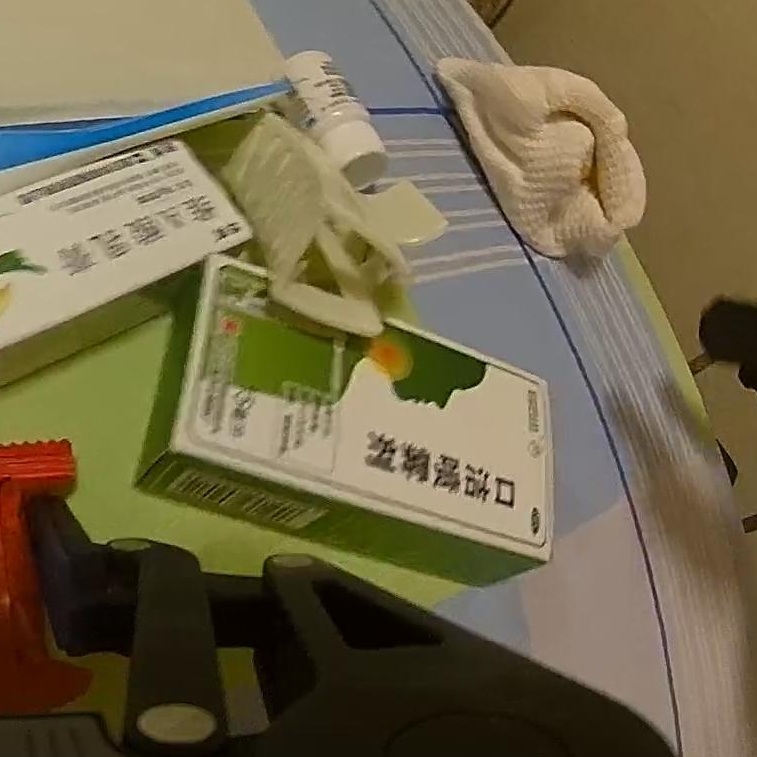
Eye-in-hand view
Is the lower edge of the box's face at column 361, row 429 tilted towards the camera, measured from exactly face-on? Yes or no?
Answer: yes
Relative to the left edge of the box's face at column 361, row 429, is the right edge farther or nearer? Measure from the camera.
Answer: farther
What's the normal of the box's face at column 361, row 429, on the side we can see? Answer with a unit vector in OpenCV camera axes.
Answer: x=0.53, y=-0.41, z=-0.74
